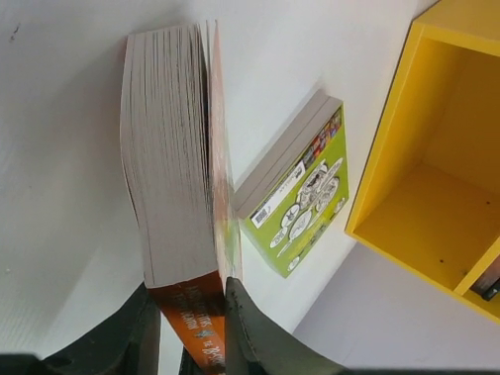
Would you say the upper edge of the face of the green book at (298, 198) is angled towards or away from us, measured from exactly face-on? towards
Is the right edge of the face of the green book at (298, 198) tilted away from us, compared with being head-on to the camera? yes
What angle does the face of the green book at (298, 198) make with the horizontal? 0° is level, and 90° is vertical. 1°
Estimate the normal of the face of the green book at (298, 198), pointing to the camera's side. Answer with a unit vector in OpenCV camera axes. x=0.74, y=0.48, z=-0.46
